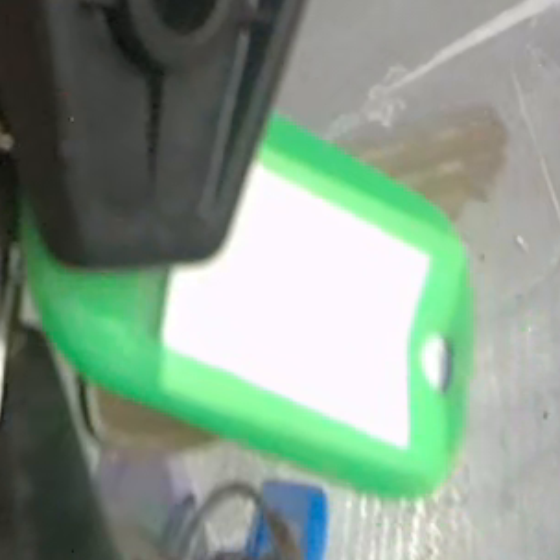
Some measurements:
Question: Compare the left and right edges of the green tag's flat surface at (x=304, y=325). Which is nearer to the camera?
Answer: Left

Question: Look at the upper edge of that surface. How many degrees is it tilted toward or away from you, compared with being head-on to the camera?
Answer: 8° toward

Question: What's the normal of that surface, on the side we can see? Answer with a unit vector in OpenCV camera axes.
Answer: [0.69, 0.08, -0.72]

